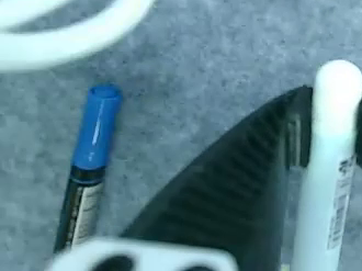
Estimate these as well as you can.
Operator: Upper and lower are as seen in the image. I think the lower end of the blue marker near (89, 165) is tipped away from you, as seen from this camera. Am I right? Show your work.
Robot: Ends: lower (70, 252); upper (108, 85)
Axis, upper to lower (right, down, forward): (-0.19, 0.84, 0.51)
Result: yes
